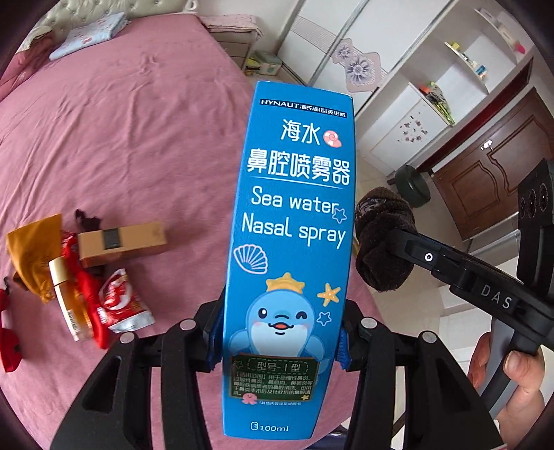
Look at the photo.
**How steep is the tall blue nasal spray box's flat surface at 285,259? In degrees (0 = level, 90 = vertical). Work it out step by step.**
Normal (right, down, forward): (0.04, -0.09, -1.00)
Up: (0.35, -0.42, -0.84)
Result: 28 deg.

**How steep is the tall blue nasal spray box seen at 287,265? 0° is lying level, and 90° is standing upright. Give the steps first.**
Ends: upper 308,84; lower 259,442
Axis, lower to upper (right, down, forward): (0.13, -0.99, 0.10)
Up: (0.35, -0.42, -0.84)
Result: 22 deg.

